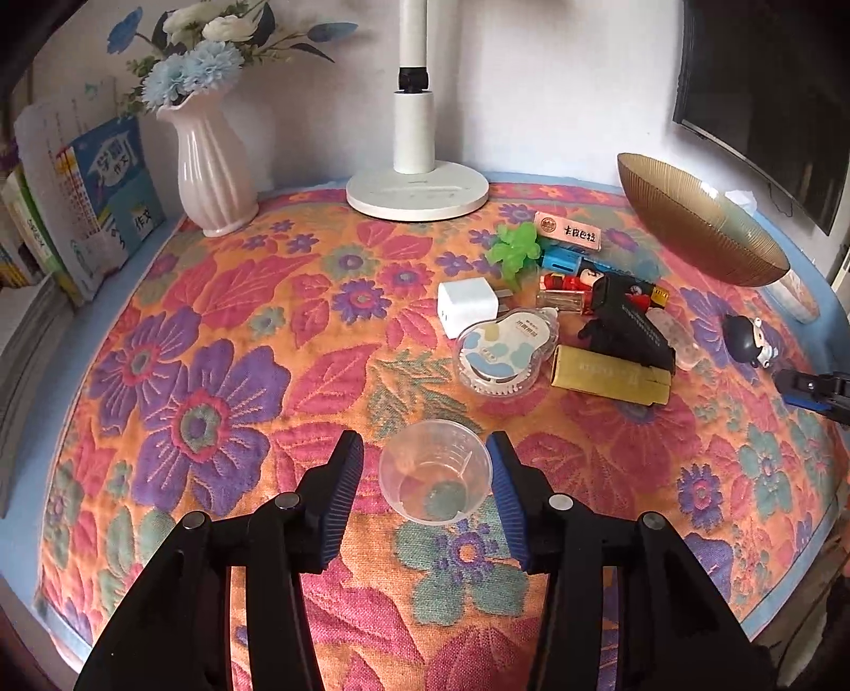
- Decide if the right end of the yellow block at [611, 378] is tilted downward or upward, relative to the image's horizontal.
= down
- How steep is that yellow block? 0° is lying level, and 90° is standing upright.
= 0°
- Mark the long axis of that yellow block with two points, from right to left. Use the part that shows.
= [670, 391] and [552, 364]
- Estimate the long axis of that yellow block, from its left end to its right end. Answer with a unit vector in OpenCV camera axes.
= x=0.97, y=0.20, z=-0.16
